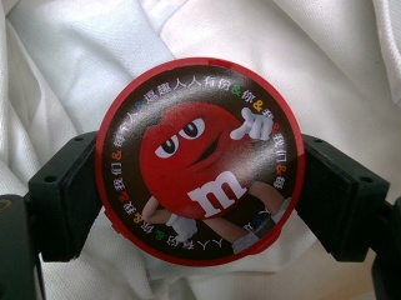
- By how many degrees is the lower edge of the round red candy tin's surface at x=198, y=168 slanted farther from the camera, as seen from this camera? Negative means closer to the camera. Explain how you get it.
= Normal (right, down, forward): (0.06, 0.08, -1.00)
Result: 8
